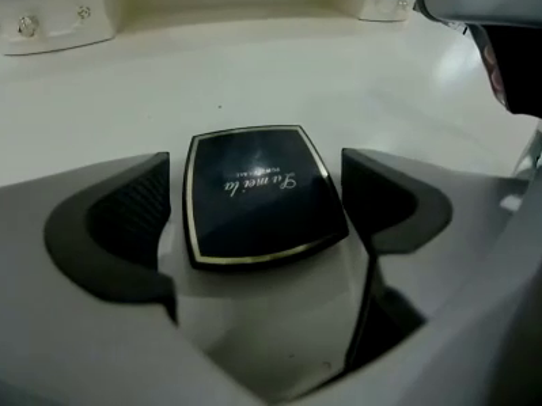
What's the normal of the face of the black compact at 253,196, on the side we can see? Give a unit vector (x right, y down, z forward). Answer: [0.11, -0.30, -0.95]
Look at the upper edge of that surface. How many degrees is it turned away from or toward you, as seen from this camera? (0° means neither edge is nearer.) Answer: away from me by 19°
